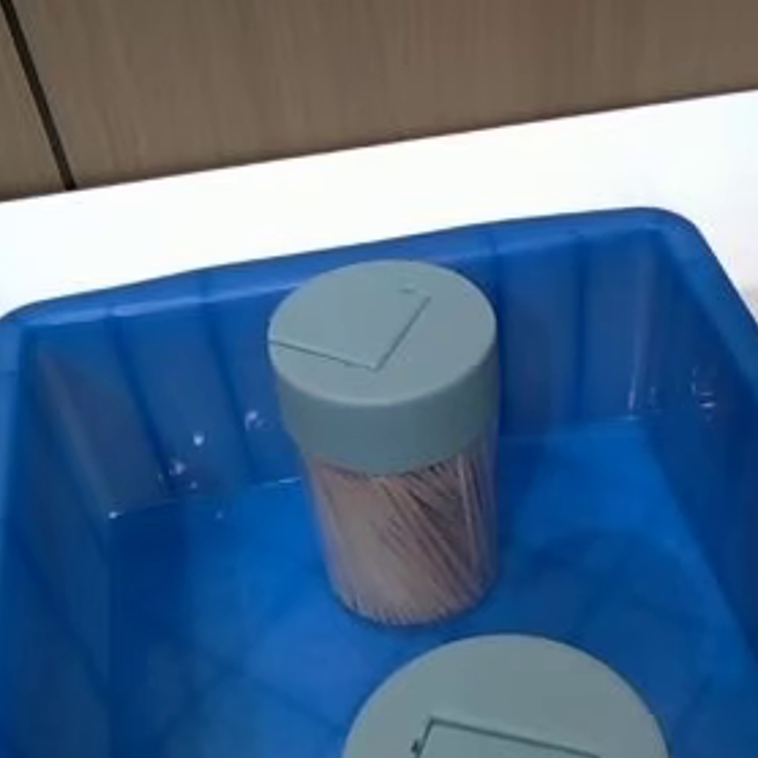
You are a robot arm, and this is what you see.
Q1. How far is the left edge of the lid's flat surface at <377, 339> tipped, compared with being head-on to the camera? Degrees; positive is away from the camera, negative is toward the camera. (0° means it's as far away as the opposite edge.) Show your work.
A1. Normal (right, down, forward): [-0.06, -0.72, -0.69]
Result: 5

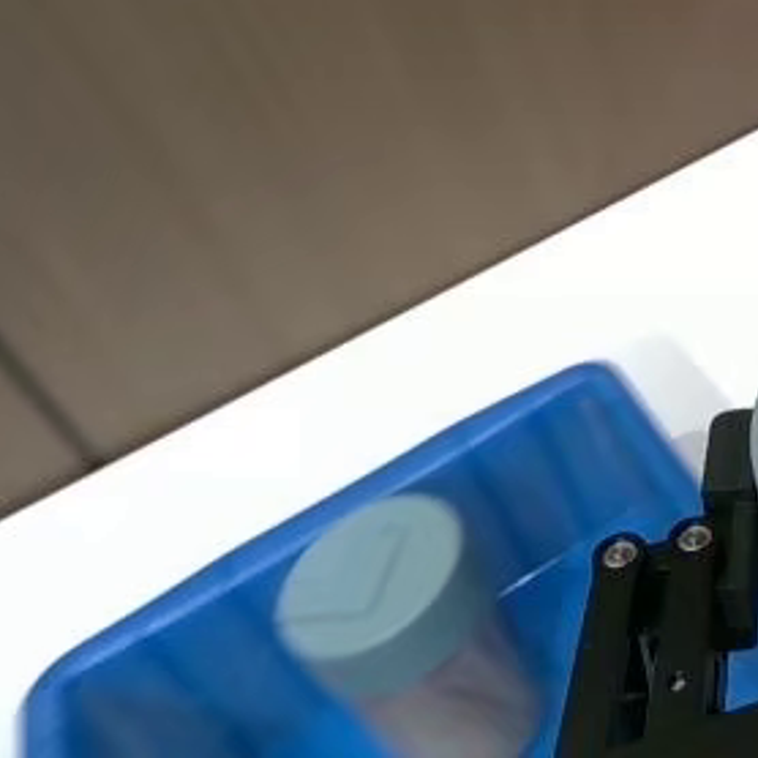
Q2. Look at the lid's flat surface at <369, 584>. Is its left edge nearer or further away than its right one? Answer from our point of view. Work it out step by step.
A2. Normal (right, down, forward): [-0.36, -0.69, -0.63]
Result: Further away

